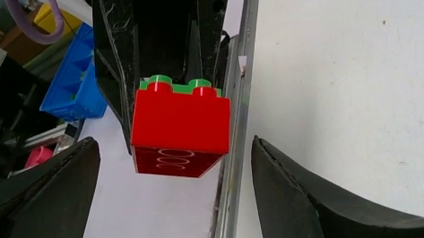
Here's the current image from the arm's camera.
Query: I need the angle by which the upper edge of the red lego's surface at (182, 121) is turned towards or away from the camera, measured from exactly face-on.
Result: away from the camera by 19°
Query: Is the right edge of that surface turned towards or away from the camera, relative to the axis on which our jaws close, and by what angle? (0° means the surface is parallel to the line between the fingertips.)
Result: away from the camera by 6°
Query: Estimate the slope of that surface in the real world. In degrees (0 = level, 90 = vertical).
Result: 50°
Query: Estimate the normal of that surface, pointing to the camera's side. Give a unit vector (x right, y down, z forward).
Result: (0.17, -0.33, -0.93)
